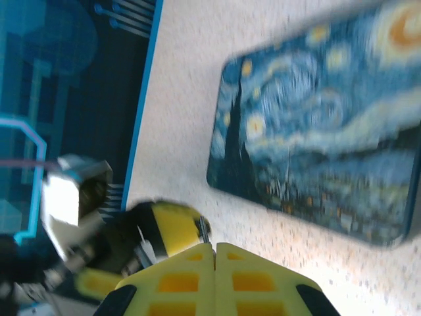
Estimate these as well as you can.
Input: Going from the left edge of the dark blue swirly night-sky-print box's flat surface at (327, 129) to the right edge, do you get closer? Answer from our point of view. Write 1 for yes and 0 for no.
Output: 1
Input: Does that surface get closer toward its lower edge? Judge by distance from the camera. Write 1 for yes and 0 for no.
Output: 1
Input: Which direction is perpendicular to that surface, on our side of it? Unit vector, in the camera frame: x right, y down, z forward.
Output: [-0.82, -0.11, -0.56]
